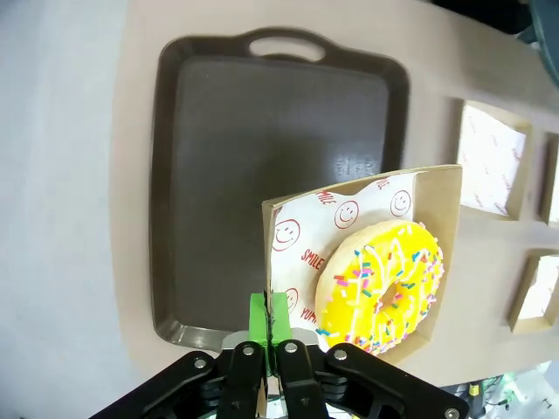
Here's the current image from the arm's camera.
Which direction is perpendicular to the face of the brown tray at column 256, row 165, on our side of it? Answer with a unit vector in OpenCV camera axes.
(0.02, 0.21, -0.98)
